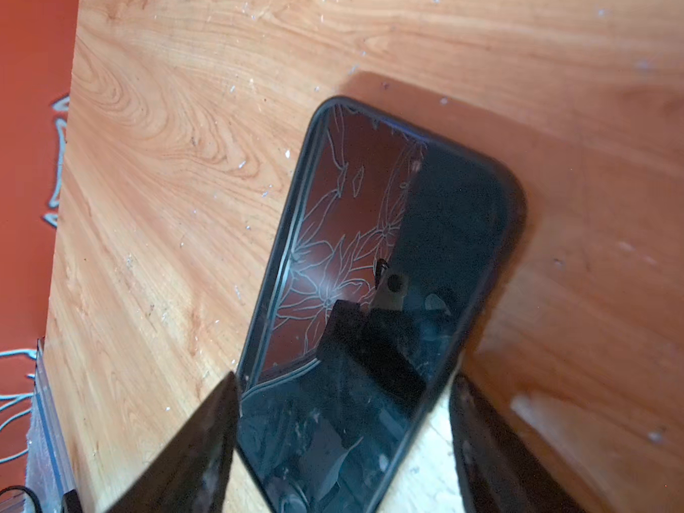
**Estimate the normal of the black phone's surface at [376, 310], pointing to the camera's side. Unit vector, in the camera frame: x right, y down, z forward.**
(-0.61, 0.14, -0.78)

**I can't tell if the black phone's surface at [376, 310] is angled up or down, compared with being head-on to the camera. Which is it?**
down

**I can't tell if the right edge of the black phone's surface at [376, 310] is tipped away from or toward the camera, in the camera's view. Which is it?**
toward

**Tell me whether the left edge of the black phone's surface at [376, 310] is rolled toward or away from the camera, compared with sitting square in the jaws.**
away

